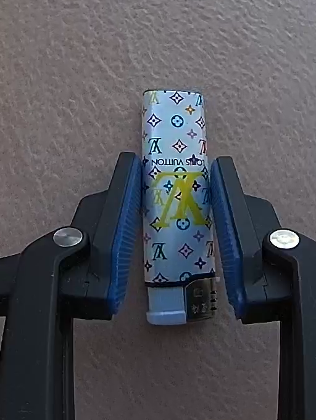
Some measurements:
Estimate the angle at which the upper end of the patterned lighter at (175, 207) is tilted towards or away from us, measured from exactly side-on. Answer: Away from us by 7 degrees.
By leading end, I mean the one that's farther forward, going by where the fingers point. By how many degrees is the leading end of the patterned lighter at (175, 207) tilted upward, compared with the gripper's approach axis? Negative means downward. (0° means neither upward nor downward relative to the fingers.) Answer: 46
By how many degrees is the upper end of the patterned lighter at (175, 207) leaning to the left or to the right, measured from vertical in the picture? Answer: To the left by 2 degrees.
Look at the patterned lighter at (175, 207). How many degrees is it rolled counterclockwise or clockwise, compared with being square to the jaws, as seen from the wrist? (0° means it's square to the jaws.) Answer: Counterclockwise by 3 degrees.
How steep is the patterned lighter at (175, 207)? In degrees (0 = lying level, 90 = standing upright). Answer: 0 degrees.
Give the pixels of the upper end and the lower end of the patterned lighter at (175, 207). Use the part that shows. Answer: (170, 89) and (181, 324)
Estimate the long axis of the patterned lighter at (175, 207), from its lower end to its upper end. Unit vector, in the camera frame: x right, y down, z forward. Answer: [-0.03, -0.99, 0.11]
